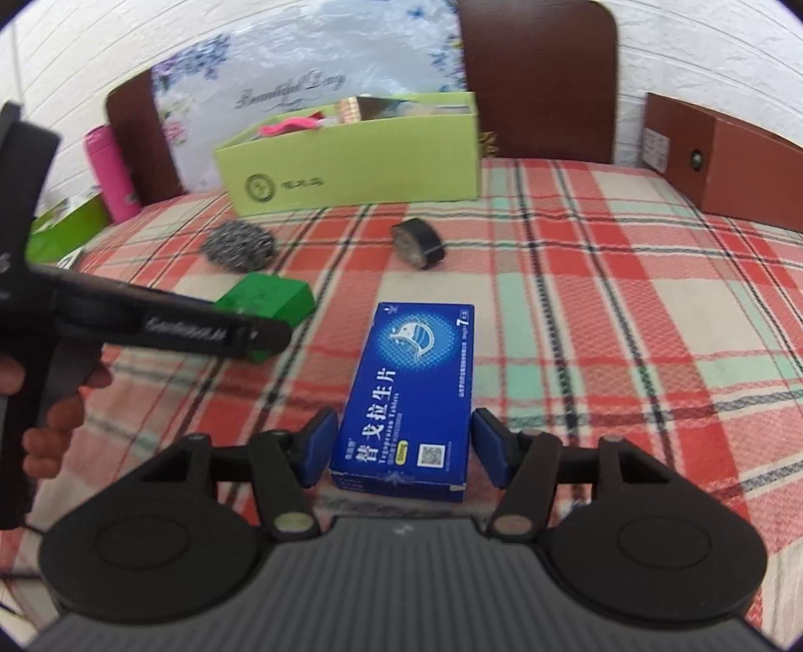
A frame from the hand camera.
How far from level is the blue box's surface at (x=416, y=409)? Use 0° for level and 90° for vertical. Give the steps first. Normal (right, down, forward): [-0.07, -0.72, -0.68]
Up: [-0.11, -0.73, -0.67]
Result: 2 degrees
